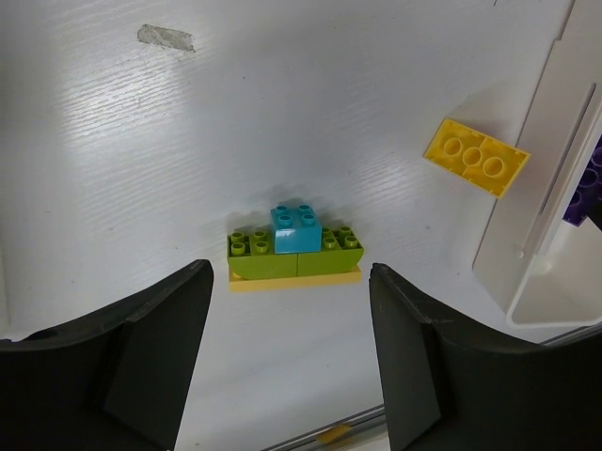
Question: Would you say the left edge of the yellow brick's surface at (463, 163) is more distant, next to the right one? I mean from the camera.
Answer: Yes

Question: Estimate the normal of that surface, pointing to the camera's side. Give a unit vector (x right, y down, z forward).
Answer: x=-0.71, y=-0.10, z=-0.70

